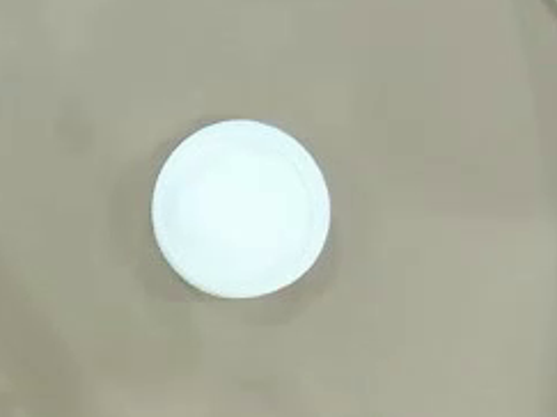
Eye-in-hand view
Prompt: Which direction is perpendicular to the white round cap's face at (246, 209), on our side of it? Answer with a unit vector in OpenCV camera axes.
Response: [0.26, -0.16, -0.95]

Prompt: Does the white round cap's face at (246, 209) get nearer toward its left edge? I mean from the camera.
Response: Yes.

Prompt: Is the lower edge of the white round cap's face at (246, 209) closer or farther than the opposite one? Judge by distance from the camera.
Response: Closer.

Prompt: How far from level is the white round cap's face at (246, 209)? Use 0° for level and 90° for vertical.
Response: 1 degree.

